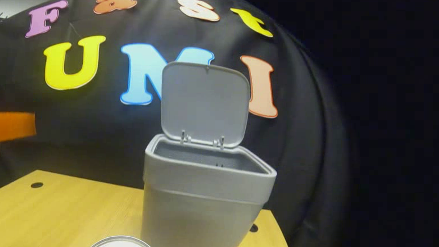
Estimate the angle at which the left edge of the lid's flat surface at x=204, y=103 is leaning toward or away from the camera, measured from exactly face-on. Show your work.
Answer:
Normal (right, down, forward): x=0.28, y=0.25, z=-0.92
Result: 13 deg toward.
